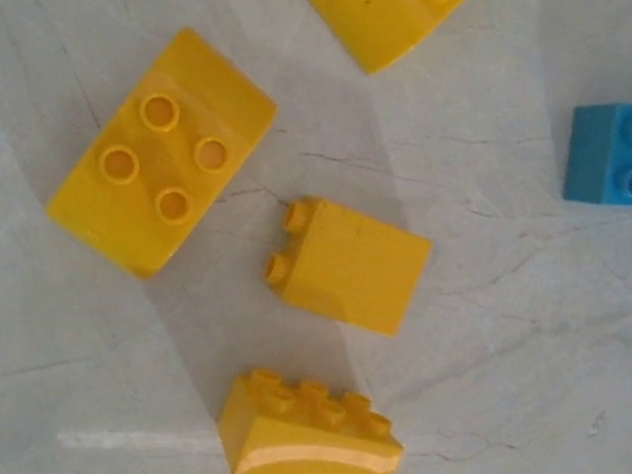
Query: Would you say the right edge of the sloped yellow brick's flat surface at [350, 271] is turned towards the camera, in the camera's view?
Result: no
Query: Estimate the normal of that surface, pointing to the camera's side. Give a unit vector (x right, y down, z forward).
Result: x=0.28, y=0.15, z=-0.95
